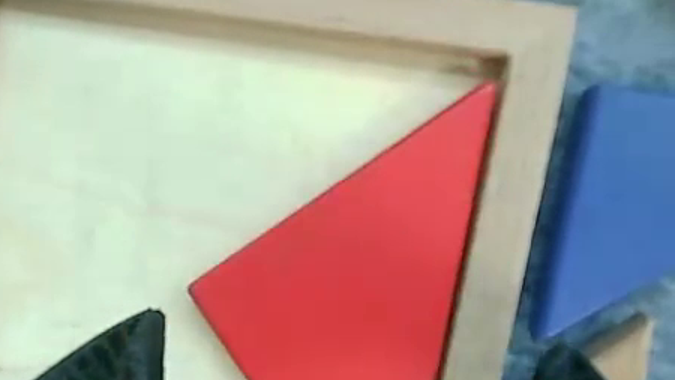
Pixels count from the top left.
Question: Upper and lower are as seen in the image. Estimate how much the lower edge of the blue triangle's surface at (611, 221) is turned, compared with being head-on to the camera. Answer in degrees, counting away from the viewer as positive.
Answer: 4

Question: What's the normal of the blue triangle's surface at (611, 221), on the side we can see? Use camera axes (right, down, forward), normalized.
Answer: [0.00, 0.03, -1.00]

